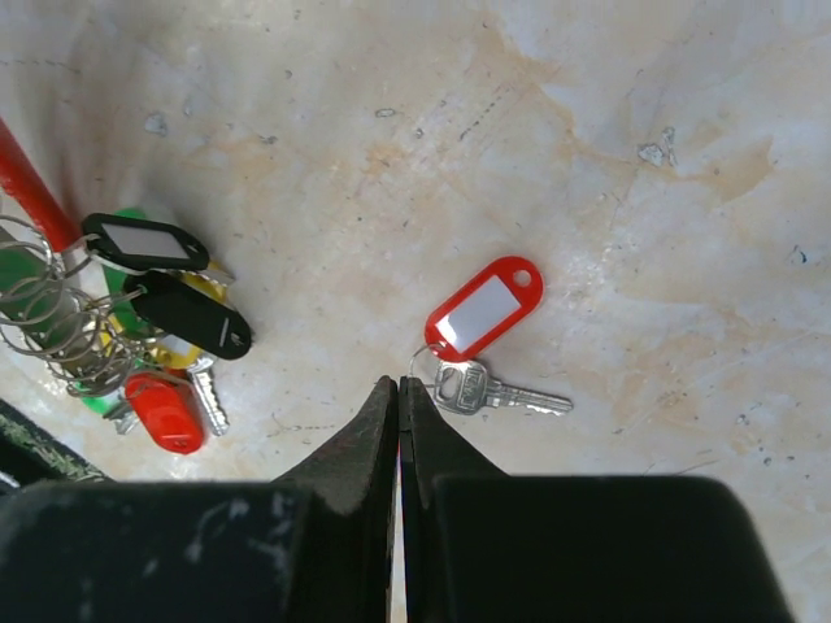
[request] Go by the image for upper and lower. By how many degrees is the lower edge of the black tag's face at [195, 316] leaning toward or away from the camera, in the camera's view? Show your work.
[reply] Normal (right, down, forward): (0.77, -0.20, -0.60)
Result: 13 degrees toward
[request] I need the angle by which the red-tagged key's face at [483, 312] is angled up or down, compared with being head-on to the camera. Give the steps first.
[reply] Normal (right, down, forward): (-0.19, 0.32, -0.93)
Result: 19 degrees down
